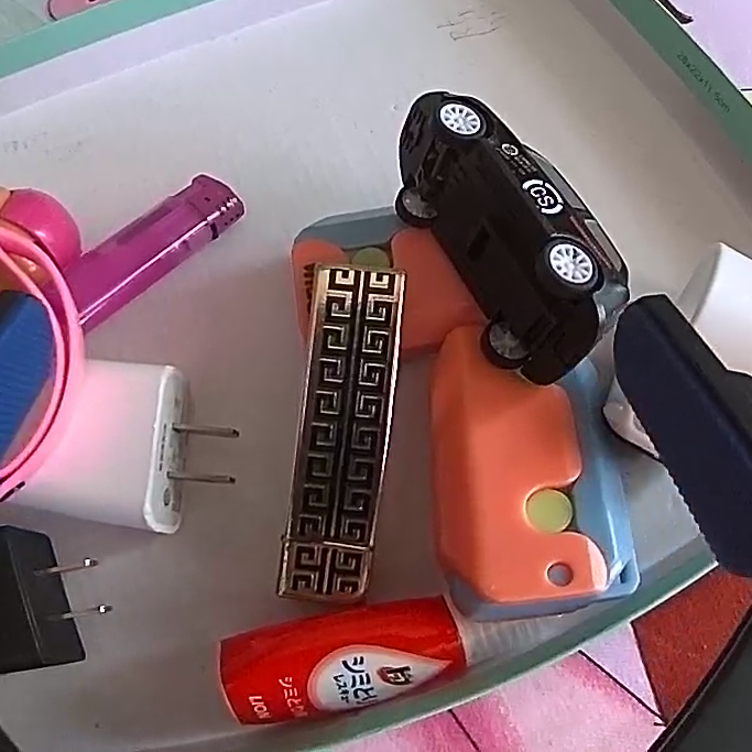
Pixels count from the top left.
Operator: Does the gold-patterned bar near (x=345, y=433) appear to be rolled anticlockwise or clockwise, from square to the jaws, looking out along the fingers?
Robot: Clockwise.
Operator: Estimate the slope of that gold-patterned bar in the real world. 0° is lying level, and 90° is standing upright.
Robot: 20 degrees.
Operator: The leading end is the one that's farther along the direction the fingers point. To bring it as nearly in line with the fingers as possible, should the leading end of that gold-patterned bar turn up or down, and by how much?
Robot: Turn it 55 degrees down.
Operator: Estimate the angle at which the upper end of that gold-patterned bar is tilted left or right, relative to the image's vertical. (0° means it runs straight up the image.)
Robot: 8 degrees right.
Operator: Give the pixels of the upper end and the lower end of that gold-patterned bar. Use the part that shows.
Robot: (x=366, y=262) and (x=321, y=602)
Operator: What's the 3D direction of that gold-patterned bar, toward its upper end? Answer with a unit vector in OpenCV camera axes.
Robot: (0.11, -0.99, -0.05)
